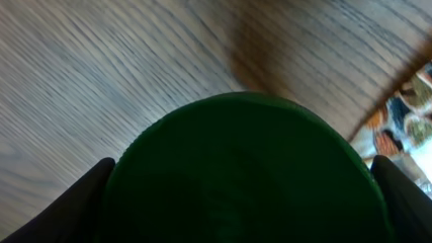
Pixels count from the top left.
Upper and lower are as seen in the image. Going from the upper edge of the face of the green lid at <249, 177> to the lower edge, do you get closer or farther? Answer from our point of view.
Farther.

